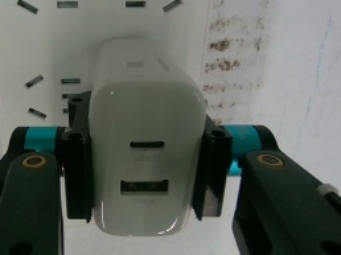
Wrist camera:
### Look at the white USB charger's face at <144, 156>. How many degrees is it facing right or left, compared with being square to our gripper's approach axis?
3° right

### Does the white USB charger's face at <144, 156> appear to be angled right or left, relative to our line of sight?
Right

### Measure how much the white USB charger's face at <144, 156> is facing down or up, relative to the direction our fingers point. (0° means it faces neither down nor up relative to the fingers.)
5° down

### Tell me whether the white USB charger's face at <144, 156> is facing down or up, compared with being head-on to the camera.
Down

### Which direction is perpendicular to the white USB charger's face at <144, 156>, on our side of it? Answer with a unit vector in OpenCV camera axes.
x=0.25, y=0.46, z=-0.85

